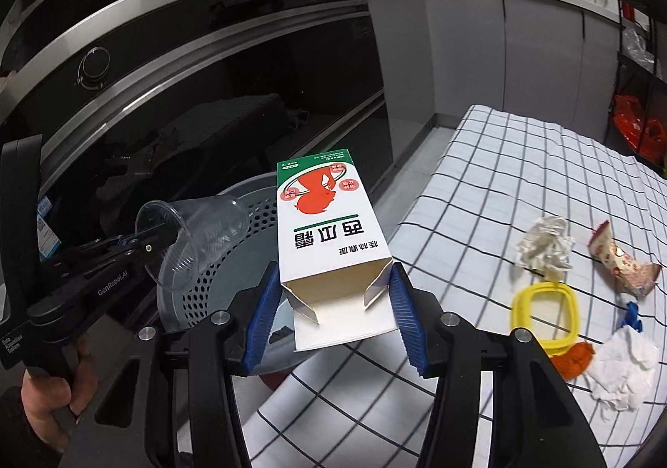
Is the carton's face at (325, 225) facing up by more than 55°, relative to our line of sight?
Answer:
no
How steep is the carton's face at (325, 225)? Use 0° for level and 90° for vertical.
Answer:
1°
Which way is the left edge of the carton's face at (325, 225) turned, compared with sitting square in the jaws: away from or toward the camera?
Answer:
away
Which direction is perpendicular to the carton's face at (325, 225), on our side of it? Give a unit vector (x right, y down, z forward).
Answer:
(-0.19, -0.65, -0.73)
